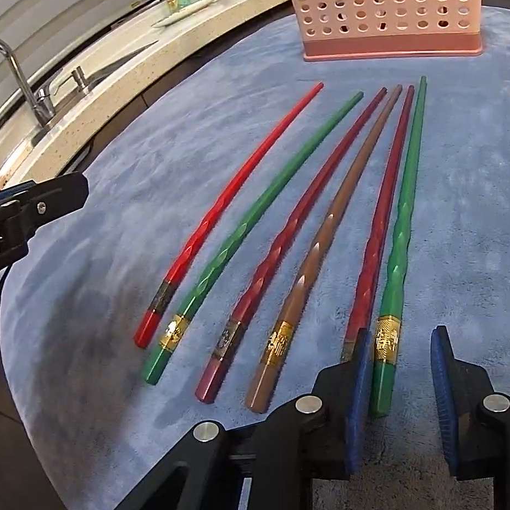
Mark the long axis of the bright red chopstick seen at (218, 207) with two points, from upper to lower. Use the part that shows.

(322, 82) and (138, 346)

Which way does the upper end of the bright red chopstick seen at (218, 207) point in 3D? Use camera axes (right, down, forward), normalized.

(0.47, -0.80, 0.37)

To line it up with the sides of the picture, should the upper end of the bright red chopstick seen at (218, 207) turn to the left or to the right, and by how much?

Turn it 35° to the left

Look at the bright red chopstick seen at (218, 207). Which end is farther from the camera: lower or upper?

The upper end

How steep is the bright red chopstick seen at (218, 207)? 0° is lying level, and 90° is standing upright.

0°

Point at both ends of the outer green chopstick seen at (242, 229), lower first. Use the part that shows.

(146, 382) and (362, 92)

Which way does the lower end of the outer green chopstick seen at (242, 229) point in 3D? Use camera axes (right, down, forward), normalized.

(-0.55, 0.77, -0.32)

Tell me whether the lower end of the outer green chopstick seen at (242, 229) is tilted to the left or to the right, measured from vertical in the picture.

To the left

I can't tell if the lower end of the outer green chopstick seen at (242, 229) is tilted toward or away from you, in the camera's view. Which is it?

Toward me

